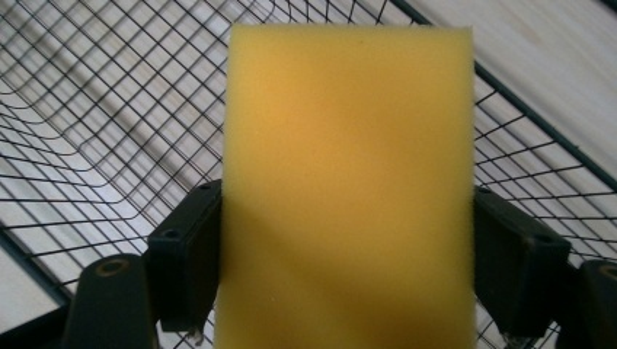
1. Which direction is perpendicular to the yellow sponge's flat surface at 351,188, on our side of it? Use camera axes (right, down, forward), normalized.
(0.01, -0.04, -1.00)
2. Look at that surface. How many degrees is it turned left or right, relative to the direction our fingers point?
0°.
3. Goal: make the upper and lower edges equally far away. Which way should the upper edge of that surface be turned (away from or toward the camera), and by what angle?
0°.
